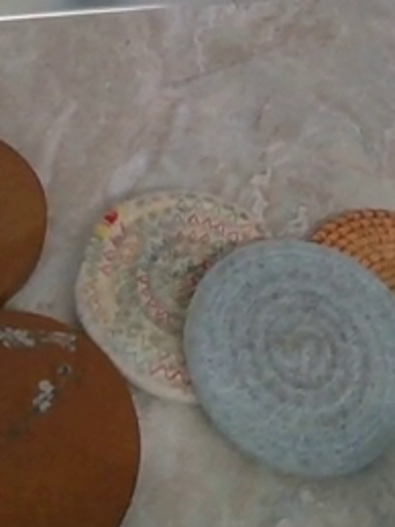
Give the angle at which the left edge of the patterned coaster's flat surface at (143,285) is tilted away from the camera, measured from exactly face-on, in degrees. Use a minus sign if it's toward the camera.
-16
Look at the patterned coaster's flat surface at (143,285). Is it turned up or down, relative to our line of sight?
up
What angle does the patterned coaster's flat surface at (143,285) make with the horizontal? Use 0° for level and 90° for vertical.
6°
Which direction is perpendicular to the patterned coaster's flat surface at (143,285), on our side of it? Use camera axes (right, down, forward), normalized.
x=0.30, y=-0.47, z=-0.83
